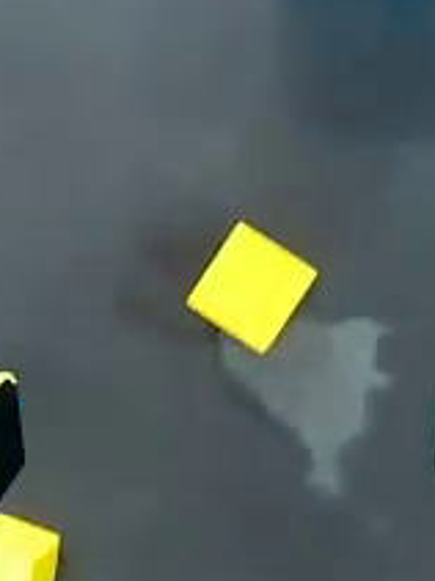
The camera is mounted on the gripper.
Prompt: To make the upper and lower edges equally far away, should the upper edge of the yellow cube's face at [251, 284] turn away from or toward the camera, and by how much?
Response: 0 degrees

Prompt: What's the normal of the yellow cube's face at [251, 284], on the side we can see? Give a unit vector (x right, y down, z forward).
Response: x=-0.13, y=0.00, z=-0.99

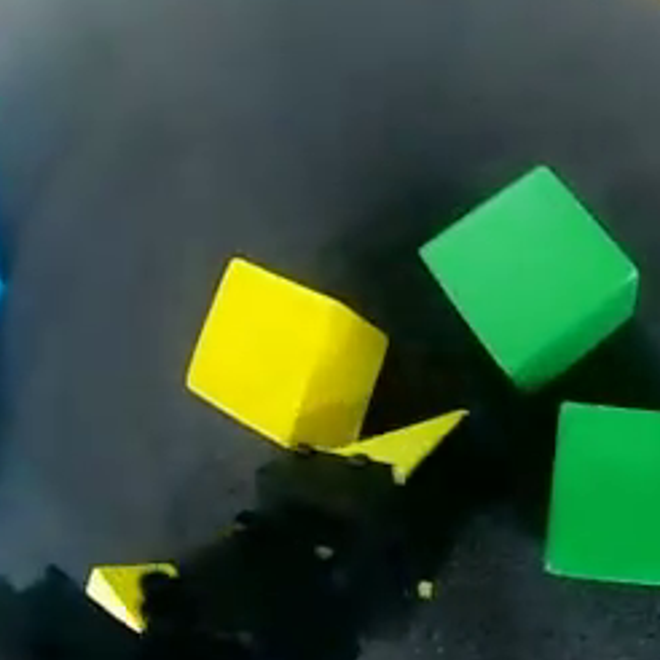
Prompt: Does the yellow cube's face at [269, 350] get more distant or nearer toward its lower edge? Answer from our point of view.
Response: nearer

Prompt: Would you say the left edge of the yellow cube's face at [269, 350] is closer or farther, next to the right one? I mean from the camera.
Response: farther

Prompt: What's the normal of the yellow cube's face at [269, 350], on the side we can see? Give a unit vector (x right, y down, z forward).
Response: x=-0.41, y=-0.23, z=-0.88

